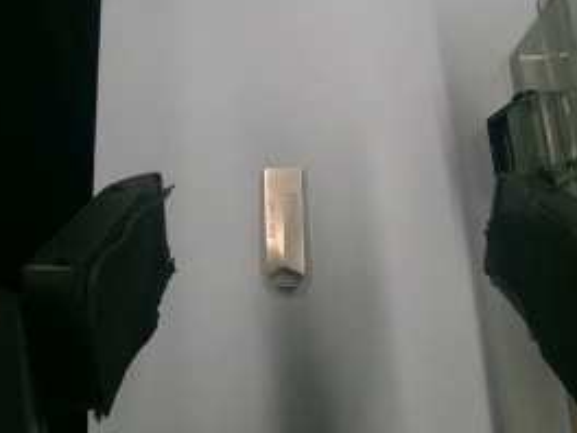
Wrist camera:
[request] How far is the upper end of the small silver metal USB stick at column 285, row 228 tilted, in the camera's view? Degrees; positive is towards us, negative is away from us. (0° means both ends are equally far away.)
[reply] -11
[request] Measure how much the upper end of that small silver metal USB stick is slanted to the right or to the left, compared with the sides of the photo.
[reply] left by 3°
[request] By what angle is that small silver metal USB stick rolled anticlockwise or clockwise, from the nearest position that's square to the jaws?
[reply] anticlockwise by 4°
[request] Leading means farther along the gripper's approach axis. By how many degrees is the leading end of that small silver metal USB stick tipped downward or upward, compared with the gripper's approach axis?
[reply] up by 54°
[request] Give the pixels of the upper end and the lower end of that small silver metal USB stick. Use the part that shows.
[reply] column 282, row 168 and column 288, row 290
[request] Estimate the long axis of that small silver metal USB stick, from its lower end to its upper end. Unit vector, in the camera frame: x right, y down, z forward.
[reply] [-0.05, -0.98, 0.21]
